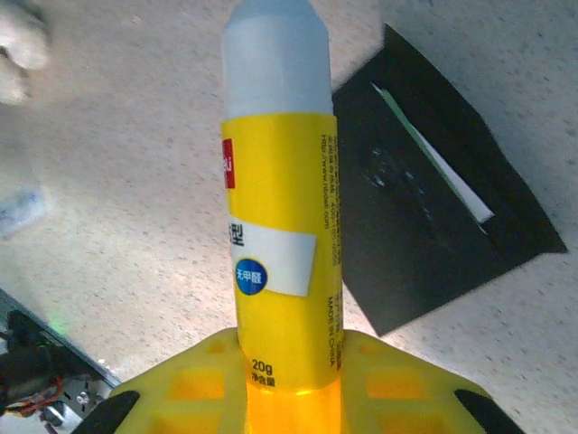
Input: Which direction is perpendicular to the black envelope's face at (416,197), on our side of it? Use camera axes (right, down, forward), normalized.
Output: (-0.47, 0.07, -0.88)
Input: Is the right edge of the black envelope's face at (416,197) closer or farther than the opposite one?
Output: Closer
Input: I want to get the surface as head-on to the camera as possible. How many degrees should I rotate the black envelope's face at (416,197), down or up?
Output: Turn it 1° up
